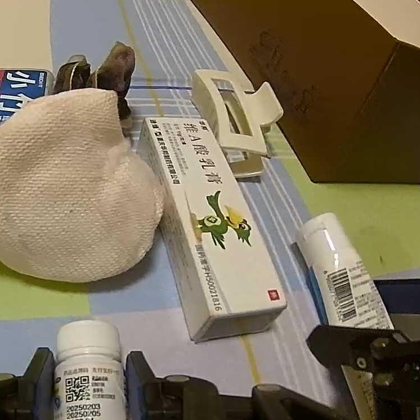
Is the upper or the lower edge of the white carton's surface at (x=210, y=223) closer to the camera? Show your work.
Normal (right, down, forward): (0.31, -0.64, -0.71)
Result: the lower edge
